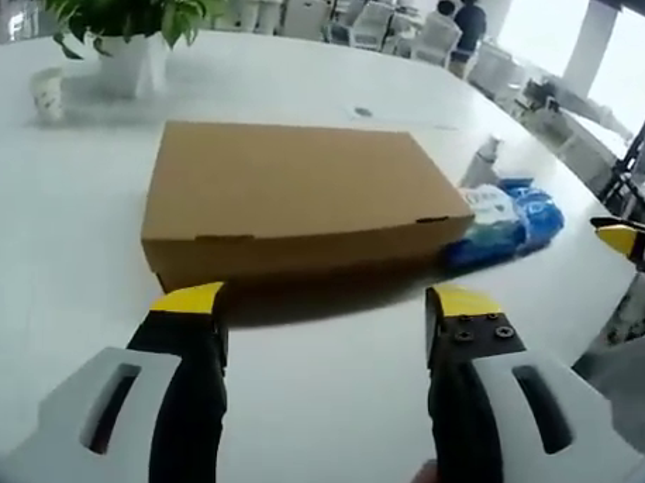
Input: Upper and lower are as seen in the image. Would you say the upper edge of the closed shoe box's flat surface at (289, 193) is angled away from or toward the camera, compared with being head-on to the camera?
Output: Away from the camera
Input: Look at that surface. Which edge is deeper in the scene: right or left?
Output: The right edge
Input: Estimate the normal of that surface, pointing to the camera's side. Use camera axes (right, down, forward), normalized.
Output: [0.22, -0.62, -0.76]
